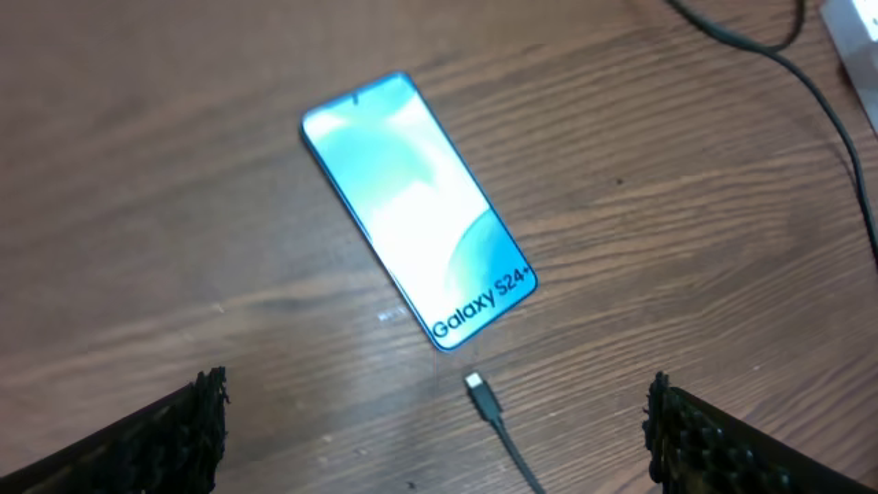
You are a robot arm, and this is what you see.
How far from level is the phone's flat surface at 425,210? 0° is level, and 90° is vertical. 2 degrees
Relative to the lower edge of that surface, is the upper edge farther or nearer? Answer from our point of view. farther
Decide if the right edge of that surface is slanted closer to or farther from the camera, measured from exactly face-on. farther
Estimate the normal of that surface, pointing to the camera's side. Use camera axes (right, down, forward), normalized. [0.22, -0.17, -0.96]
